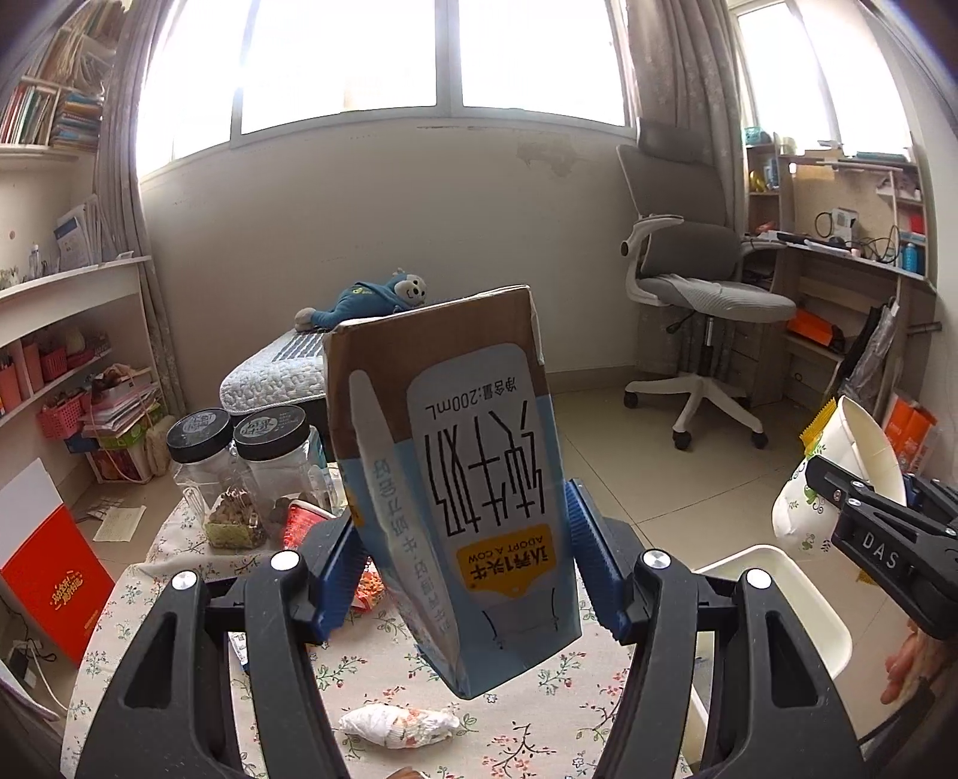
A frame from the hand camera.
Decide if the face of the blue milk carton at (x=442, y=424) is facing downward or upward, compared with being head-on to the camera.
down

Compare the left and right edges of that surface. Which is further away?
right

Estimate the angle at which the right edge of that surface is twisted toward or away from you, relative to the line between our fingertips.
away by 21 deg

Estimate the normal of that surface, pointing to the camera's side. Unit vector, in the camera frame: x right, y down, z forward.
x=0.38, y=0.12, z=-0.92

